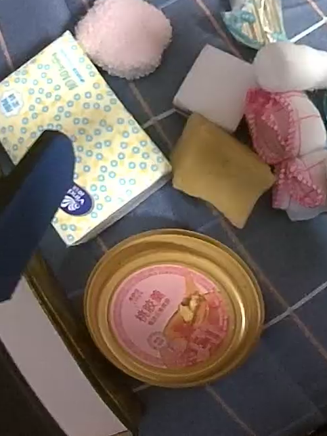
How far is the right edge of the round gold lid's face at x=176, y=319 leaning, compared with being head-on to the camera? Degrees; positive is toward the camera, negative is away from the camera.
4
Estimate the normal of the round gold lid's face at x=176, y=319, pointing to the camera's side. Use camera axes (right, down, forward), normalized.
(-0.09, -0.03, -1.00)
